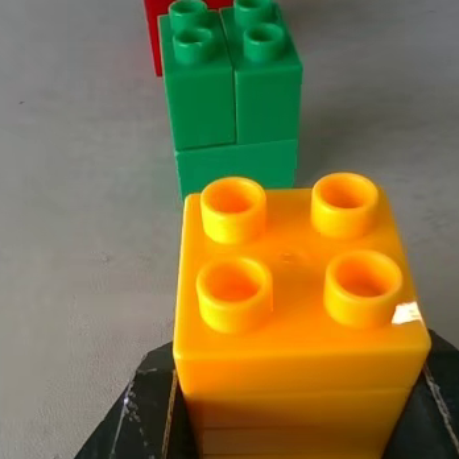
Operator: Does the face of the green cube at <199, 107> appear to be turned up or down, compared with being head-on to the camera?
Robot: down
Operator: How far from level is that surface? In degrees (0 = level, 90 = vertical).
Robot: 88°
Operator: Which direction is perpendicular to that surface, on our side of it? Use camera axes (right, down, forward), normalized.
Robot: [0.05, 0.71, -0.70]
